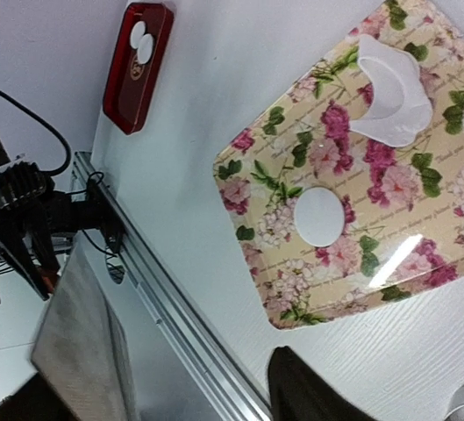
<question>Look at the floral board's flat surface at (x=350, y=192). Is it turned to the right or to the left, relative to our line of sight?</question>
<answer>to the left</answer>
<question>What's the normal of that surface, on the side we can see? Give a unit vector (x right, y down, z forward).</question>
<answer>[-0.70, 0.08, -0.71]</answer>
